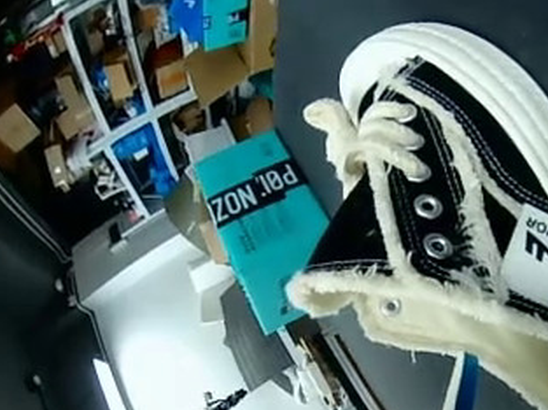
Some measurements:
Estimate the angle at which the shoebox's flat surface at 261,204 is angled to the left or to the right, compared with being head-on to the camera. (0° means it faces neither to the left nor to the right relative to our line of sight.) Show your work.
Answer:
Normal (right, down, forward): (-0.06, -0.56, -0.82)
Result: 6 deg to the left
